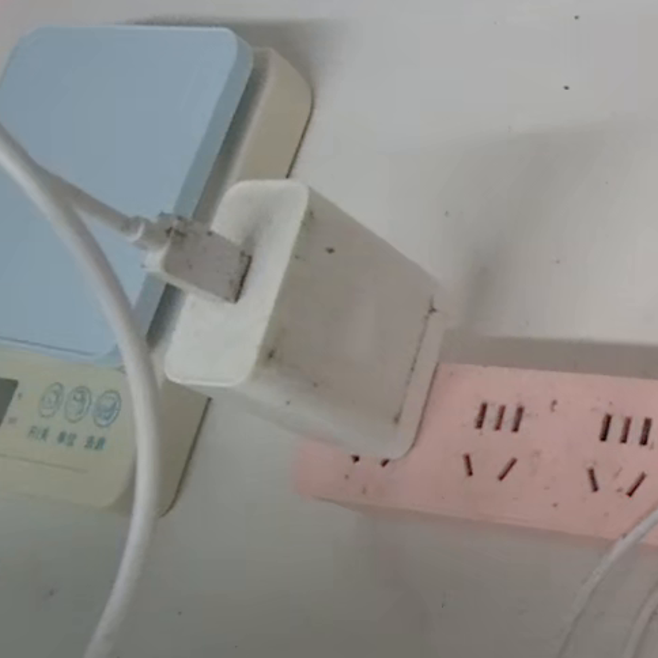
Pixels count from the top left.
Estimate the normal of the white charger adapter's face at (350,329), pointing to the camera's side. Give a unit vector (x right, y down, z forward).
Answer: x=0.66, y=0.03, z=-0.75
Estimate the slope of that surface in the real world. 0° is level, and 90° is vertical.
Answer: 87°
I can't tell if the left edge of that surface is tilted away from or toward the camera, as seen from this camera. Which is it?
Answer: toward
